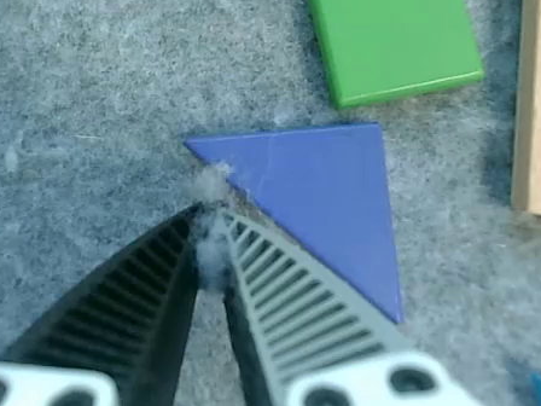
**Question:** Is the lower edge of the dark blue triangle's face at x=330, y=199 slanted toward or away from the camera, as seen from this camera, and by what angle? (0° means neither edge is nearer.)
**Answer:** 1° toward

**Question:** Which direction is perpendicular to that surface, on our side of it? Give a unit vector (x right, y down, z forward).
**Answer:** (0.00, 0.00, -1.00)

